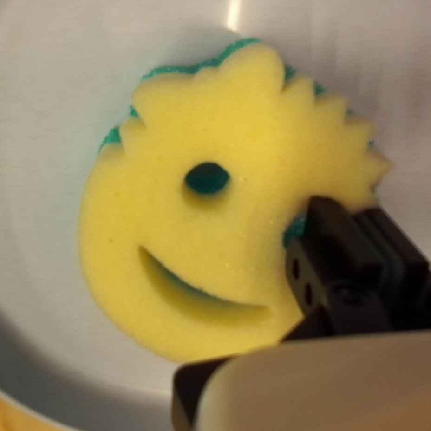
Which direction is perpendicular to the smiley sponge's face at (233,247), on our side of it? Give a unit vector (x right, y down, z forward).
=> [0.06, 0.30, -0.95]
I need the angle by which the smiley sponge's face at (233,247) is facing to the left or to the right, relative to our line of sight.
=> 6 degrees right
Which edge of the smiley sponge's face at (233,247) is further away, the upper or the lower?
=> Lower
